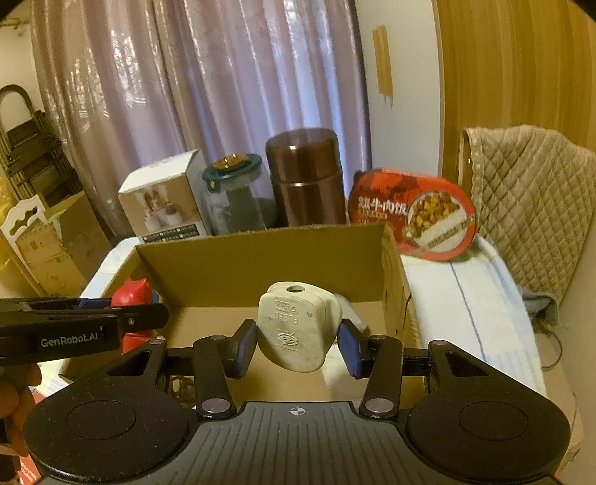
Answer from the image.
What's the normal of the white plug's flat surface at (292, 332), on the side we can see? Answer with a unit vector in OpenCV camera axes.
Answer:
x=-0.38, y=0.17, z=-0.91
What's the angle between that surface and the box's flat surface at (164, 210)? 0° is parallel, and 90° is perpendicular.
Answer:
38 degrees
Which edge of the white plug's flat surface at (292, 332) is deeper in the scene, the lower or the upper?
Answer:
Lower
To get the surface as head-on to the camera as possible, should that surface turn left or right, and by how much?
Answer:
Turn it right by 26 degrees
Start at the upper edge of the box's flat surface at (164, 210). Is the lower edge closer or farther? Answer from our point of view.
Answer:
Farther
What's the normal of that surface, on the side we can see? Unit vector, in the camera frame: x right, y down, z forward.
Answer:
x=0.12, y=0.57, z=-0.81
